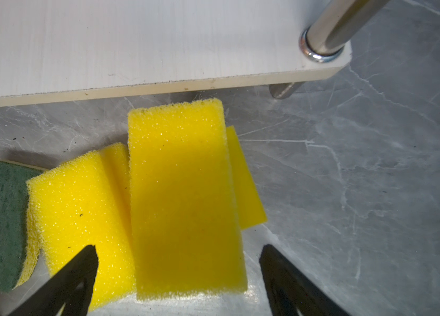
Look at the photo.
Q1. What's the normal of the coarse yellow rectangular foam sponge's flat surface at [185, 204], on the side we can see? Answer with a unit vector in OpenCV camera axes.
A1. [0.17, -0.11, -0.98]

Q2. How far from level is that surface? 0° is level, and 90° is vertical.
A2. 2 degrees

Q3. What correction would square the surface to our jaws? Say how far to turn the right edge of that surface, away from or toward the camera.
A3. Turn it away from the camera by 3 degrees

